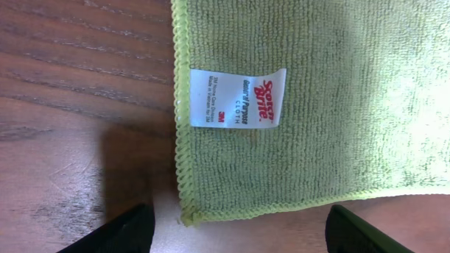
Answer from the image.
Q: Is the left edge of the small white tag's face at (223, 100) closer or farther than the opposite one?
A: closer
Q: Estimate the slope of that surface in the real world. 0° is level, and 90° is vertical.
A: 6°
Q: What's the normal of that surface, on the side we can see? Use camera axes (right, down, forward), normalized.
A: [0.20, 0.05, -0.98]
